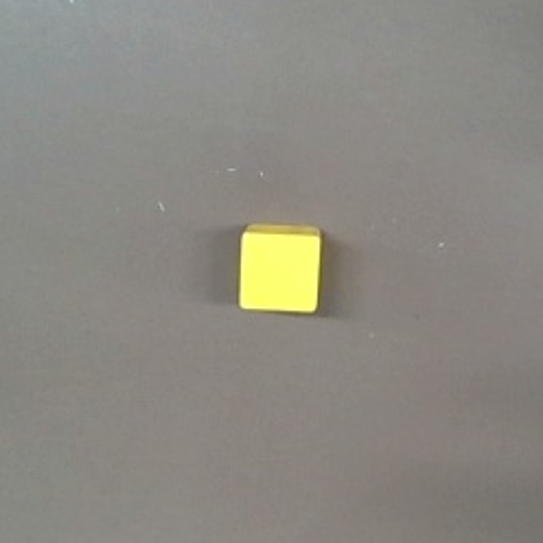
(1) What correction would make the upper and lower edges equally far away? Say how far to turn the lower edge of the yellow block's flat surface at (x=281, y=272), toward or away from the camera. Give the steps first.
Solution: Normal (right, down, forward): (-0.07, 0.16, -0.98)
Result: turn it toward the camera by 9°
